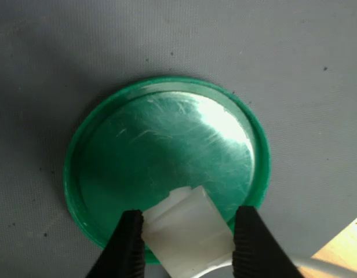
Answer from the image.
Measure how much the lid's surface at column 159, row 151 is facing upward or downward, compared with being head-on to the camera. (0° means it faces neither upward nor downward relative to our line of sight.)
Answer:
Downward by 21°.
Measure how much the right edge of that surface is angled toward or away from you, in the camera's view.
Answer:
Away from me by 5°.
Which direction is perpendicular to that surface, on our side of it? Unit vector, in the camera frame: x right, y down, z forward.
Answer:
(0.14, 0.33, -0.93)
